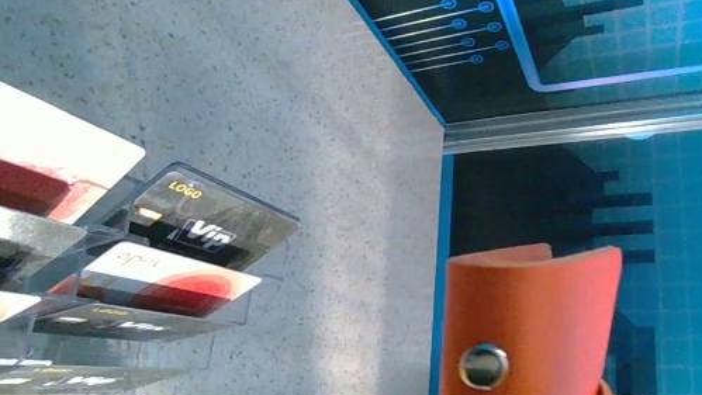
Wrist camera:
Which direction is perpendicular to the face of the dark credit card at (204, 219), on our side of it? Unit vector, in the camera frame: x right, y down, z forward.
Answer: [0.41, 0.75, -0.52]
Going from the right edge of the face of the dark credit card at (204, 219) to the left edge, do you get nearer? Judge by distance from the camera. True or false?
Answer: True.
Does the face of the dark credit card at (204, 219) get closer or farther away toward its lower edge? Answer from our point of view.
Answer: Farther away.
